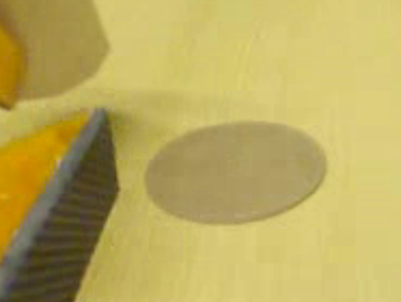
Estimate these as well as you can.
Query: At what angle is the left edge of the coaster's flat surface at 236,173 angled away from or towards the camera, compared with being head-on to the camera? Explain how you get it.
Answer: Normal (right, down, forward): x=-0.17, y=-0.74, z=-0.65
Result: Away by 12 degrees.
